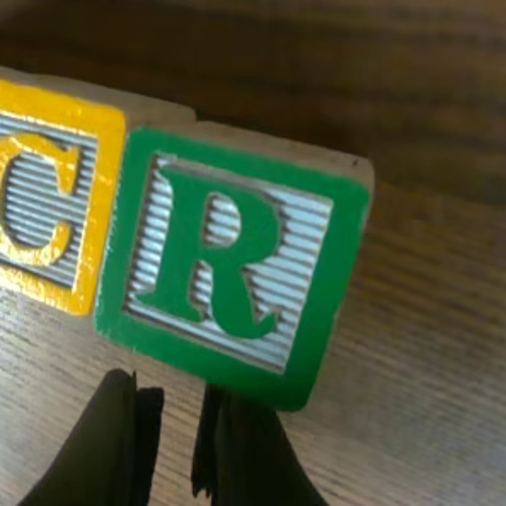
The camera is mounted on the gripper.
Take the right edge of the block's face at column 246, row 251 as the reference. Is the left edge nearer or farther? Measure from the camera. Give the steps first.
Normal (right, down, forward): [-0.19, 0.23, -0.95]
Result: Farther

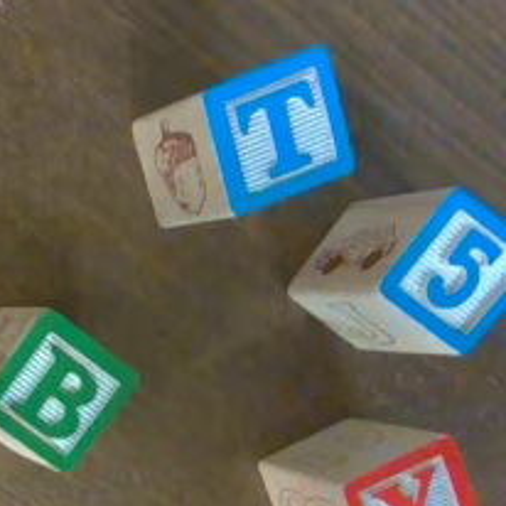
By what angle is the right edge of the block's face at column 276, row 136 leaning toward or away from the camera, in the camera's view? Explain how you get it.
Normal (right, down, forward): [0.54, -0.03, -0.84]
Result: 33° away

